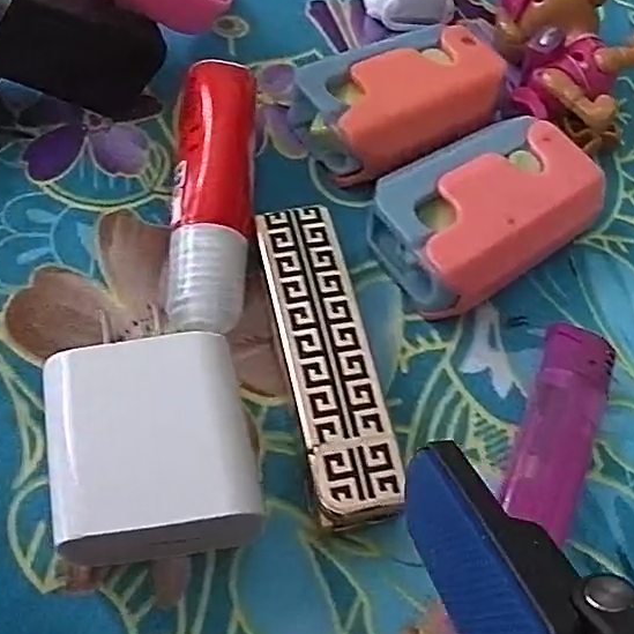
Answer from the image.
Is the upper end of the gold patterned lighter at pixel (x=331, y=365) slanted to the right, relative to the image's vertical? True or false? false
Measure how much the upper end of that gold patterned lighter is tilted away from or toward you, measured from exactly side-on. 25 deg away from me
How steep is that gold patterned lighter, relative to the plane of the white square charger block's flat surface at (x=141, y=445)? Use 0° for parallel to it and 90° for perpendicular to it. 1 deg
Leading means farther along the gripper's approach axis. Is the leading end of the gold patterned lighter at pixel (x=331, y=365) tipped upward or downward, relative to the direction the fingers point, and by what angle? 40 deg upward
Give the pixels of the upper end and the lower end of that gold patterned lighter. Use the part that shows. (x=293, y=207) and (x=365, y=524)
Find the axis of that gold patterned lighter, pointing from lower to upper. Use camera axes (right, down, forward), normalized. [-0.21, -0.86, 0.47]
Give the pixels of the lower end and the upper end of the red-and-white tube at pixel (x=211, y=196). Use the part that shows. (x=202, y=332) and (x=219, y=61)
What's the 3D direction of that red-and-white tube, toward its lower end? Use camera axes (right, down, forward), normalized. [-0.02, 0.96, -0.27]
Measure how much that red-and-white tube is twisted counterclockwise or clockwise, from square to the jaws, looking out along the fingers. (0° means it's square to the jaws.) 6 deg clockwise
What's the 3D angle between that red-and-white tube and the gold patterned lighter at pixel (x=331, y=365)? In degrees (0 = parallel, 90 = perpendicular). 18 deg
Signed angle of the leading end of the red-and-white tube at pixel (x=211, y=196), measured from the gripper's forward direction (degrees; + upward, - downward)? 55
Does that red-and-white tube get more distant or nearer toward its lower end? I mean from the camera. nearer
